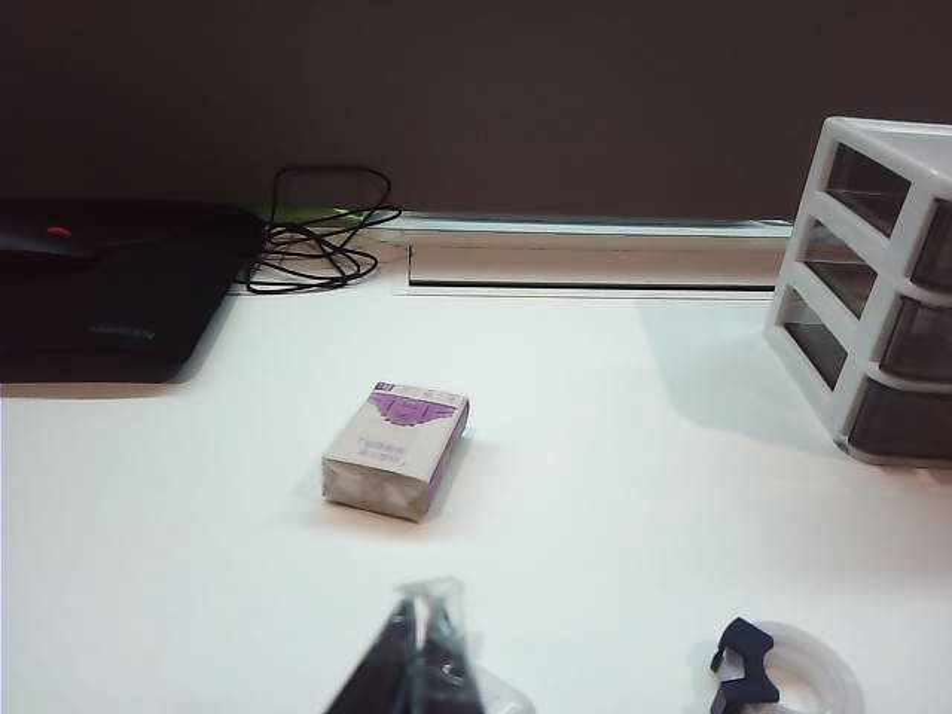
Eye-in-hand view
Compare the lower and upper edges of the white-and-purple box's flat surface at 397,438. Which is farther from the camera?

Upper.

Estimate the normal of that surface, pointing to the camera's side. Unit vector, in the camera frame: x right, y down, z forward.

[0.00, -0.82, -0.57]

